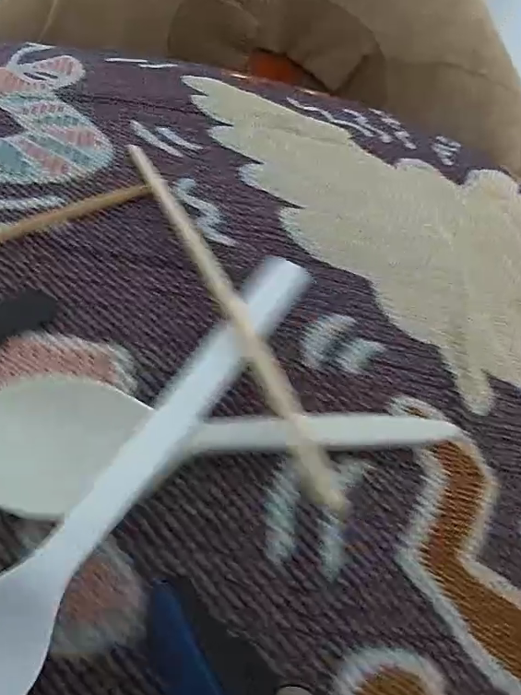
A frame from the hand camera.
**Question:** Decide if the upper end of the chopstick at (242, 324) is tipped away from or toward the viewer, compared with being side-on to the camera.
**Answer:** away

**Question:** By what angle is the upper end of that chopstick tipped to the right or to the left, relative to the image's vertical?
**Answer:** 29° left

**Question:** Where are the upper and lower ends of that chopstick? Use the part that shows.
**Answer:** (128, 146) and (335, 515)

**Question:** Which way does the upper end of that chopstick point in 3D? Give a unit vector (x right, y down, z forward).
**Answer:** x=-0.40, y=-0.72, z=0.57

